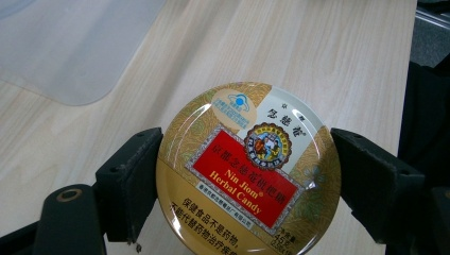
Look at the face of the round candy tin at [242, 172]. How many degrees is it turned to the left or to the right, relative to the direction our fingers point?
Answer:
1 degree to the right
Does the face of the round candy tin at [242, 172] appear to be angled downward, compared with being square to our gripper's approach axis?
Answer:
Nope
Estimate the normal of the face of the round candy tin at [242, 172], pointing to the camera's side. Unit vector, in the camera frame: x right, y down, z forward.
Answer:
x=0.02, y=-0.13, z=-0.99
